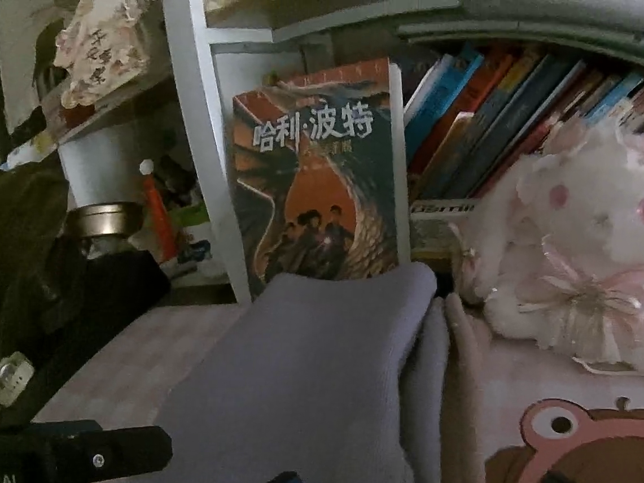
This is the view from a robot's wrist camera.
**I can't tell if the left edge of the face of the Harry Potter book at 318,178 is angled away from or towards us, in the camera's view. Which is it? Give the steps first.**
Normal (right, down, forward): [-0.57, 0.15, -0.81]
Result: away

